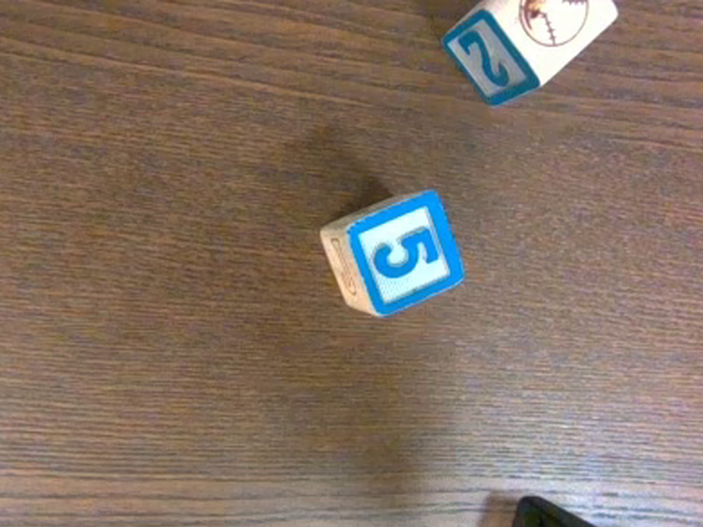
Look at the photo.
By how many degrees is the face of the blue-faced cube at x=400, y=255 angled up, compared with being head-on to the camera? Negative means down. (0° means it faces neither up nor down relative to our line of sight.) -1
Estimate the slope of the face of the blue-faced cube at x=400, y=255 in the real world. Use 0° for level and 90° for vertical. 0°.
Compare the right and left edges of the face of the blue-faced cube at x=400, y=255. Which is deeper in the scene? Right.
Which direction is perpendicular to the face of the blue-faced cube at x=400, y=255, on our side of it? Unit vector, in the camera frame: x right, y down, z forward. x=0.30, y=0.03, z=-0.95
